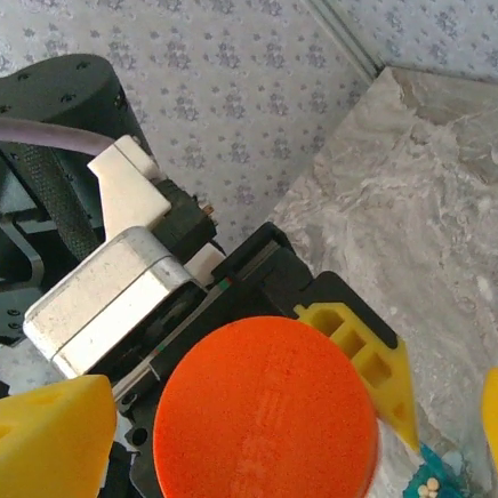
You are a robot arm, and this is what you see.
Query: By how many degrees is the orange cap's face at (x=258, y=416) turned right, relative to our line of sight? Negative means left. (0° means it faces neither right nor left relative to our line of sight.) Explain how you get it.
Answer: Normal (right, down, forward): (-0.18, -0.38, -0.90)
Result: -9
